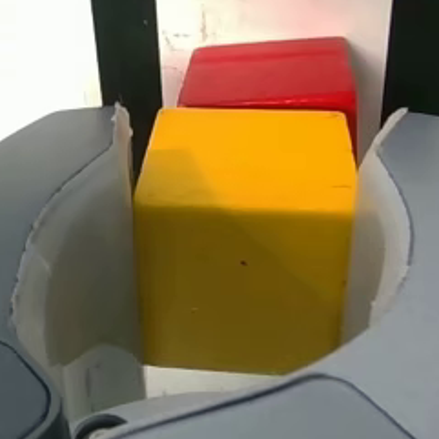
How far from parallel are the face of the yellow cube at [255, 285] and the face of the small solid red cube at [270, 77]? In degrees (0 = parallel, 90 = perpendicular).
84 degrees
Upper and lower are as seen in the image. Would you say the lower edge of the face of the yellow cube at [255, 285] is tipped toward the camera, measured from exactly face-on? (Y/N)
N
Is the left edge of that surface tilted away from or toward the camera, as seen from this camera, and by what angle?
0 degrees
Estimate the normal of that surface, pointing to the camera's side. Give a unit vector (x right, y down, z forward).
(-0.04, 0.48, -0.88)
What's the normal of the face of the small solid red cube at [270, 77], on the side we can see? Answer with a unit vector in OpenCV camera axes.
(-0.05, -0.83, -0.56)
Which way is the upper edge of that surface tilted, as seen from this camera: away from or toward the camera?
away
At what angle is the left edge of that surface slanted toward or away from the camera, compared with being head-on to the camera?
away by 5 degrees
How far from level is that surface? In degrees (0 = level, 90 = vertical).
90 degrees
